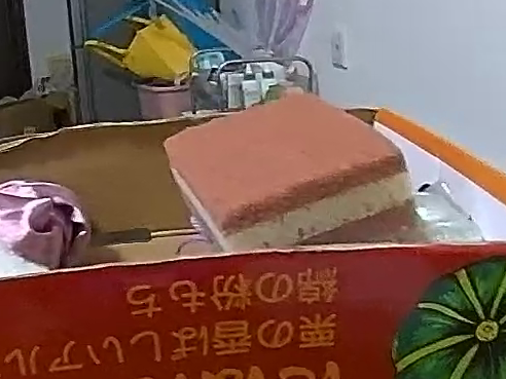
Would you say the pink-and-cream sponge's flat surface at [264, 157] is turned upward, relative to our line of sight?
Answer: Yes.
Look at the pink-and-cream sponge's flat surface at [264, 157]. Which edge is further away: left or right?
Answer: Left.
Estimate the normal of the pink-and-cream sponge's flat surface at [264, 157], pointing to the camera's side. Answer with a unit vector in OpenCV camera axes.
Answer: [-0.26, -0.88, -0.41]
